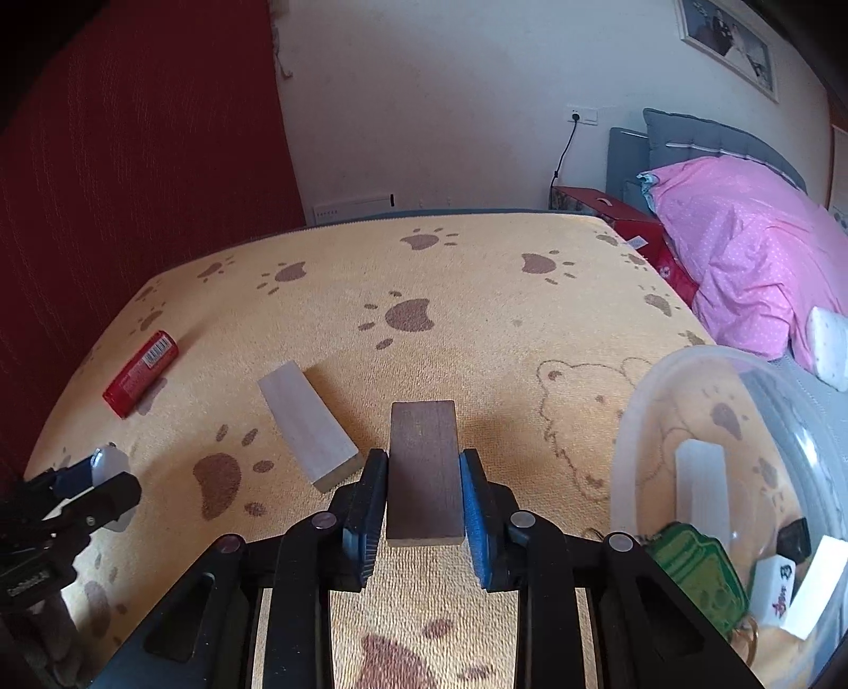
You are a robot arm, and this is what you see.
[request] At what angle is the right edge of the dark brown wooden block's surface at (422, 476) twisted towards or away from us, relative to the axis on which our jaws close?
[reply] towards by 3 degrees
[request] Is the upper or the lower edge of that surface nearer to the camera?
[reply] lower
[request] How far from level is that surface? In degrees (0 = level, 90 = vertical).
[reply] 3 degrees
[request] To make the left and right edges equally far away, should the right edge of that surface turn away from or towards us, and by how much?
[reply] turn it away from us by 4 degrees
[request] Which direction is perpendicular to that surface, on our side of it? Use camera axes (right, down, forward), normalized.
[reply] x=-0.05, y=-0.77, z=-0.64
